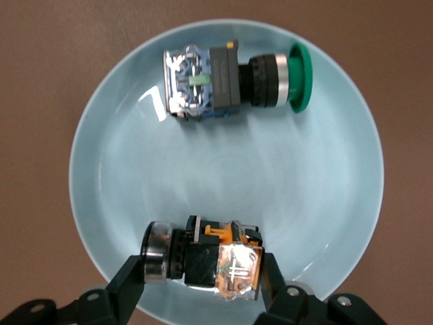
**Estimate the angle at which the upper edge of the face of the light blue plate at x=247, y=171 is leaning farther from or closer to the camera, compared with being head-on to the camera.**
closer by 5 deg

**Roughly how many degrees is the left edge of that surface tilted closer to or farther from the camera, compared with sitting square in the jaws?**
closer by 4 deg

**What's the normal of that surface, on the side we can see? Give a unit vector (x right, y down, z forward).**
[0.05, 0.06, -1.00]

